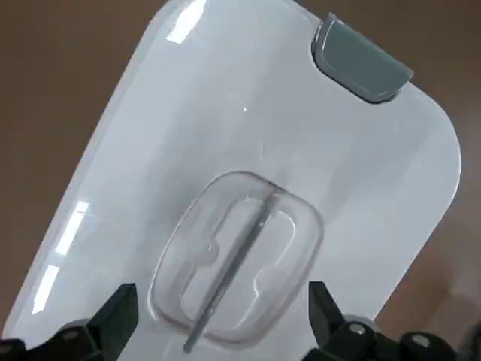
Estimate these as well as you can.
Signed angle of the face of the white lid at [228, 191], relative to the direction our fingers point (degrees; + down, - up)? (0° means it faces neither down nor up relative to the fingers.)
6
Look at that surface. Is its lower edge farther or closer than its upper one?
farther
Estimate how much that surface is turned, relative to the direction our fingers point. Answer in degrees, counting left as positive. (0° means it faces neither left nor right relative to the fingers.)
-6
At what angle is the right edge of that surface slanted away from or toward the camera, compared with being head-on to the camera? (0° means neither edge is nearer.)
away from the camera by 4 deg
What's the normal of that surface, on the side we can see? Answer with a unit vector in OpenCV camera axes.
[0.10, 0.21, -0.97]
